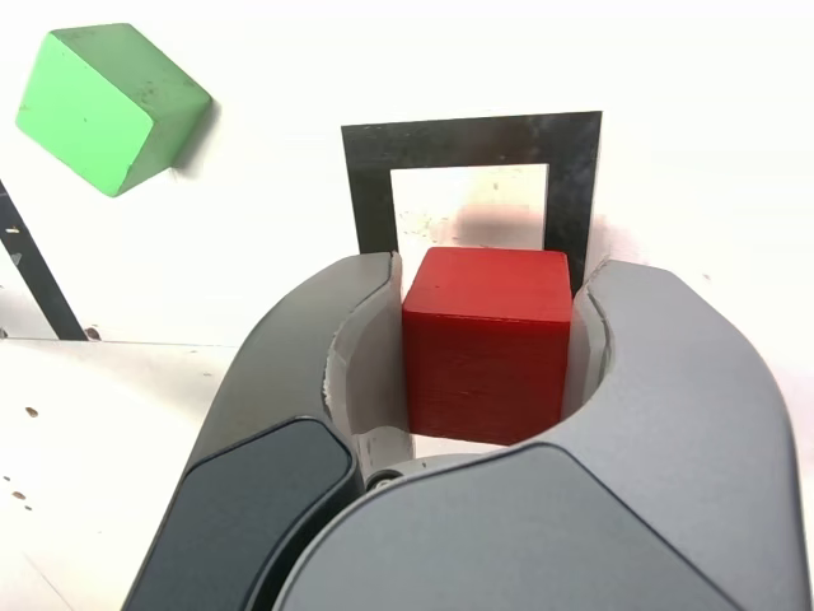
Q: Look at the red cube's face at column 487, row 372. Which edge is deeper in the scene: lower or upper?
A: lower
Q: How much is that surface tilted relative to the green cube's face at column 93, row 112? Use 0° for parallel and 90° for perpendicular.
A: 7°
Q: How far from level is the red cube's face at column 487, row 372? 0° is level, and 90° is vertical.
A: 8°
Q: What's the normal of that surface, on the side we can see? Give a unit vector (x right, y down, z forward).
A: x=-0.22, y=0.43, z=-0.88
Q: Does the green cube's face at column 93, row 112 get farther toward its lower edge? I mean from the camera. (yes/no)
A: yes
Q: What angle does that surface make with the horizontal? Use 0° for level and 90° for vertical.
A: 1°
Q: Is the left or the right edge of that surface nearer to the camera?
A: right
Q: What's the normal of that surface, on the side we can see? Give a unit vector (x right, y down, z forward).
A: x=-0.15, y=0.53, z=-0.84
